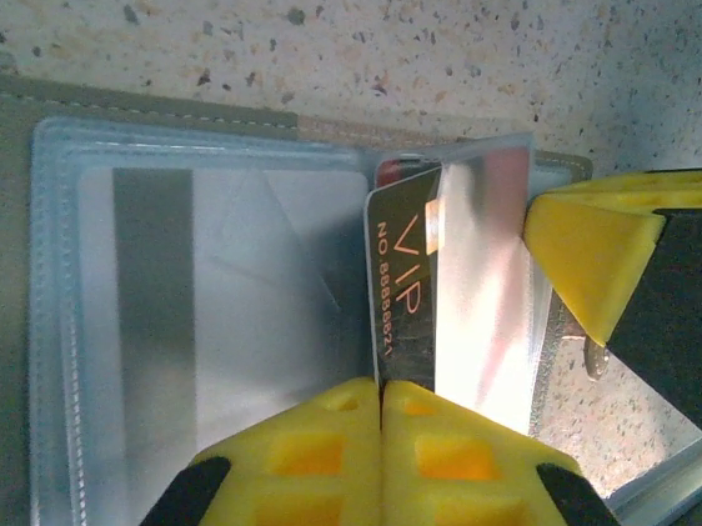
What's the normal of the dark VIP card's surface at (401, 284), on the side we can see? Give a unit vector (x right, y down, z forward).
(0.54, 0.15, -0.83)

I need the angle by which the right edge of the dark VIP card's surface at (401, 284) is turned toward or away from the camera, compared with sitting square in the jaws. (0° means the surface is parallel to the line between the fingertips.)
Away from the camera by 36 degrees

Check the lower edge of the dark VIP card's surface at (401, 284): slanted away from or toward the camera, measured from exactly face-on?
Away from the camera

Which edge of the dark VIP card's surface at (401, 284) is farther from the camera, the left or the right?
The right edge

